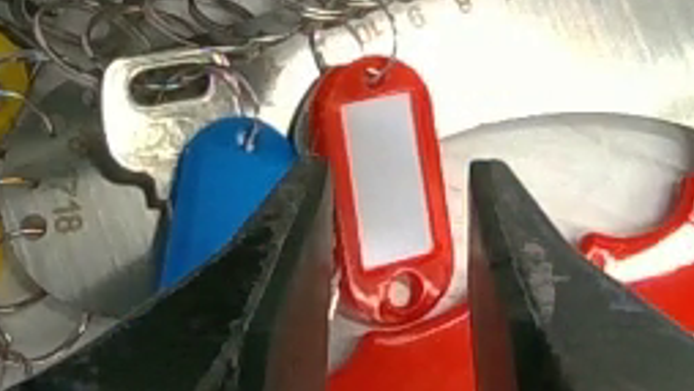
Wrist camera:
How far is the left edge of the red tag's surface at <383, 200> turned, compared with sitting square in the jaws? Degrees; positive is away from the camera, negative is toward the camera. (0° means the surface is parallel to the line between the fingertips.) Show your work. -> Normal (right, down, forward): (0.22, -0.01, -0.97)
Line between the fingertips: (1.00, 0.00, -0.06)
Result: -16
